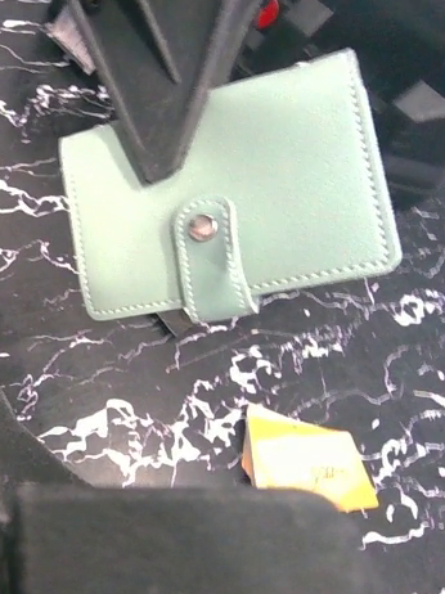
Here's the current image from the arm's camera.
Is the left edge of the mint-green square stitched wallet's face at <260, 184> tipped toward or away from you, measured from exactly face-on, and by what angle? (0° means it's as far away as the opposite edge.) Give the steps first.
Normal (right, down, forward): (-0.13, -0.09, -0.99)
Result: 5 degrees away
